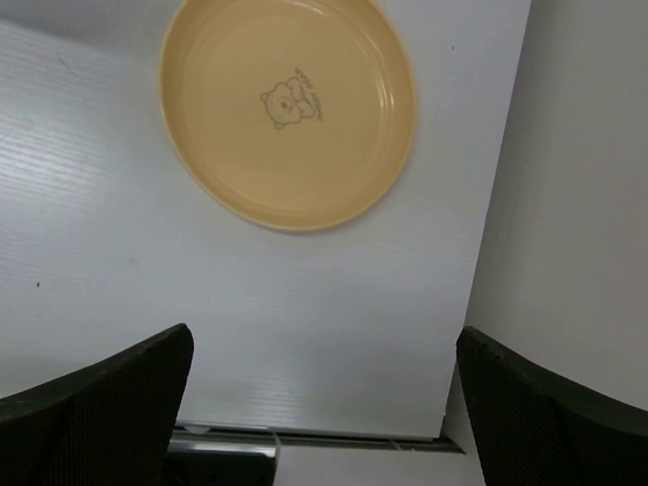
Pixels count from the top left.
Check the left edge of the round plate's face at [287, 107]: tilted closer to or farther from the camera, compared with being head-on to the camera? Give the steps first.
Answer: Normal (right, down, forward): x=0.31, y=0.04, z=-0.95
Result: Closer to the camera
